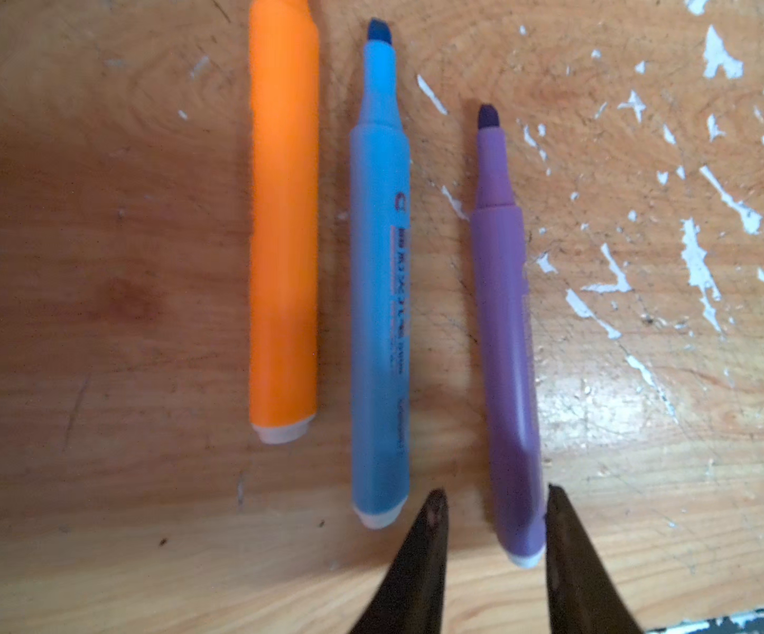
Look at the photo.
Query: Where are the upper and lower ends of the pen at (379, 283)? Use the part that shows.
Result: (379, 20) and (379, 528)
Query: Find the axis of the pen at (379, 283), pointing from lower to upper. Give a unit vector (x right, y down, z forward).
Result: [0.00, -0.99, -0.12]
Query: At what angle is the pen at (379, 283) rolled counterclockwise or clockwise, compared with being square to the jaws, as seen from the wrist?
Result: clockwise by 2°
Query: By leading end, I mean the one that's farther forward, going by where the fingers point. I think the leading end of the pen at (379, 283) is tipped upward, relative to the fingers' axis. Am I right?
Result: yep
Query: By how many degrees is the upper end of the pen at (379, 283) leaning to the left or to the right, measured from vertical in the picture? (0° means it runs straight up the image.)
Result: 0°
